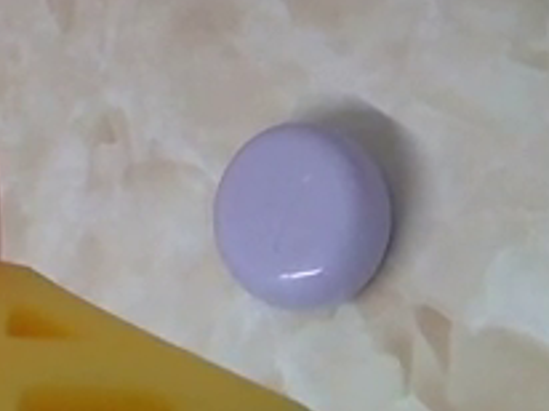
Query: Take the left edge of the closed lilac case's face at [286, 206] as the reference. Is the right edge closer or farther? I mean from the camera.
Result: Closer
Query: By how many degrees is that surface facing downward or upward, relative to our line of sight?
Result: 16° upward
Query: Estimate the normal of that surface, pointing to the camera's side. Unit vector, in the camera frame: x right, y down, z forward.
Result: [-0.57, -0.23, -0.78]
